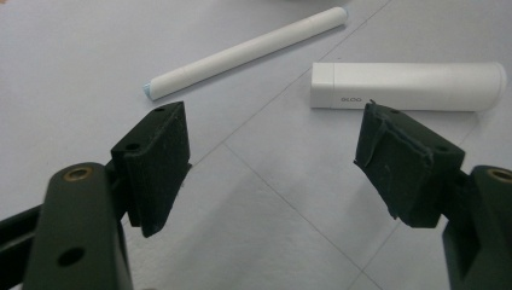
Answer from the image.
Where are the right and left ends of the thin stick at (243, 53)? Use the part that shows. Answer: (347, 12) and (144, 92)
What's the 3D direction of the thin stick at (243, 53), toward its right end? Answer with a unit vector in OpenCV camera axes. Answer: (0.92, -0.39, 0.09)
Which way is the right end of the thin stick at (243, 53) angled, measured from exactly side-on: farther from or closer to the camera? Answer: farther
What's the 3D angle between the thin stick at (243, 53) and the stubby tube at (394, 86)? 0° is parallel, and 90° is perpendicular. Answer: 32°
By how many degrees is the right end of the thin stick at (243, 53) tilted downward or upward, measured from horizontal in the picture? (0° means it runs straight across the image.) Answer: up by 21°
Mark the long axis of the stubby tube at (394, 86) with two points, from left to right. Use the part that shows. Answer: (311, 84) and (505, 88)
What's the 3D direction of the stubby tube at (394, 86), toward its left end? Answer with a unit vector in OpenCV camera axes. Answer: (-0.98, -0.07, 0.20)
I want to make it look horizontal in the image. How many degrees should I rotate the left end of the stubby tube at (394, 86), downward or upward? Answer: turn it down by 1°
